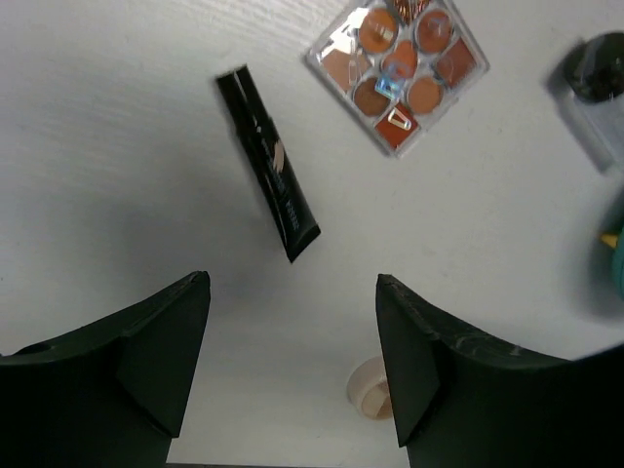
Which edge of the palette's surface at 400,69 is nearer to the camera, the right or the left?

Left.

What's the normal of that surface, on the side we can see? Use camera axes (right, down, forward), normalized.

x=0.25, y=0.38, z=-0.89

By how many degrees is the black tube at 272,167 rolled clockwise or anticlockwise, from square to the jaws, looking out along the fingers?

Anticlockwise by 21 degrees.

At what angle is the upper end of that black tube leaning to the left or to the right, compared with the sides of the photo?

Left by 23 degrees.

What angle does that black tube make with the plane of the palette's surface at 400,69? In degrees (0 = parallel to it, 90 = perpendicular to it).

1 degree.

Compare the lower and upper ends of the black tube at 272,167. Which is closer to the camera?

Upper.

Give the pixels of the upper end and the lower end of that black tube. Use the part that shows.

230,71 and 309,254

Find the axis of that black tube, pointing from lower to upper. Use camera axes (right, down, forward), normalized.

x=-0.34, y=-0.82, z=-0.47

